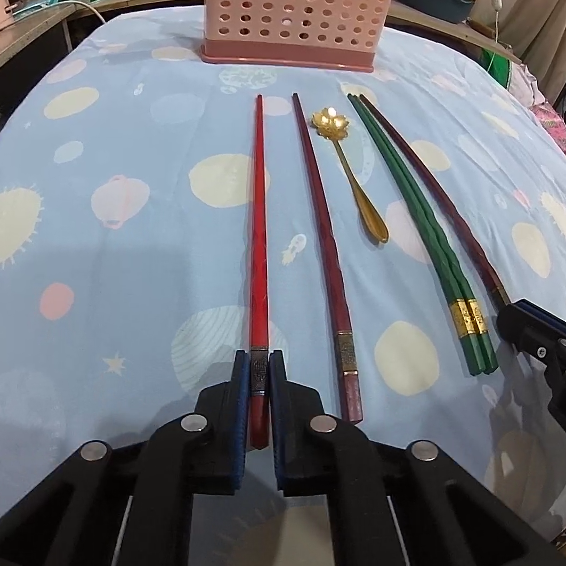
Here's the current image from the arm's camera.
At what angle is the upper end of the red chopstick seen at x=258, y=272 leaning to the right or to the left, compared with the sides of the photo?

0 degrees

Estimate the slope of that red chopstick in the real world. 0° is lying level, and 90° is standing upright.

1 degree

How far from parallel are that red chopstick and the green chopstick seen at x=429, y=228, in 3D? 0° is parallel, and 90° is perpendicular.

7 degrees

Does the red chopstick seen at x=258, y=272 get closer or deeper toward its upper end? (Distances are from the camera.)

Deeper

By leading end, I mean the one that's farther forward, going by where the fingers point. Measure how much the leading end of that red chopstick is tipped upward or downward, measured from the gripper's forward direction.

Upward by 43 degrees

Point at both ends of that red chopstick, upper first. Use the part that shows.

x=258, y=95 and x=258, y=449

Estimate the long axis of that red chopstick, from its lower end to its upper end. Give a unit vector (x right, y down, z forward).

x=-0.04, y=-0.87, z=0.50

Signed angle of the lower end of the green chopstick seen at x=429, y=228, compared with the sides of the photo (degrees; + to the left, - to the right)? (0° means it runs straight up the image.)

-26

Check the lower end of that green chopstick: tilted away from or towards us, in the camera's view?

Towards us

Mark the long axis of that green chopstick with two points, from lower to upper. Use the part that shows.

x=484, y=375 and x=350, y=93

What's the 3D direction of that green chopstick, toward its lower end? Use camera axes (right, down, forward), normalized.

x=0.16, y=0.87, z=-0.47

